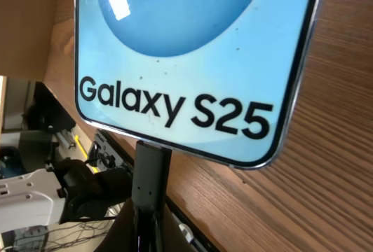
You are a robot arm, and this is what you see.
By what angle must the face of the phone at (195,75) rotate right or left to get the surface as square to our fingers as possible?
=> Turn it 33° right
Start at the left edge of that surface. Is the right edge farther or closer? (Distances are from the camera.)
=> Closer
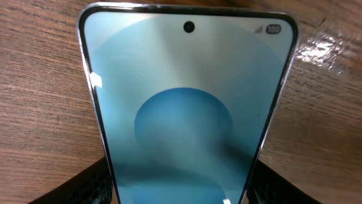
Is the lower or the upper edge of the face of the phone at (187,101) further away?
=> Lower
